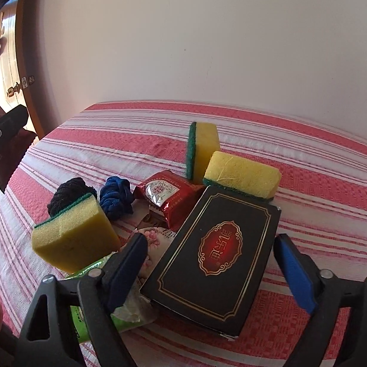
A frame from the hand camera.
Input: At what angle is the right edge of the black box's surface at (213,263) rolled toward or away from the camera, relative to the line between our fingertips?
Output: away by 1°
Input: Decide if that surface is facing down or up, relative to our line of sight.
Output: up
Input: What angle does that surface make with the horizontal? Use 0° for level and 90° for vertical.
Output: 3°
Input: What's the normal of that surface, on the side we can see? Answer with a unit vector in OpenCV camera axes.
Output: [-0.07, -0.71, -0.70]
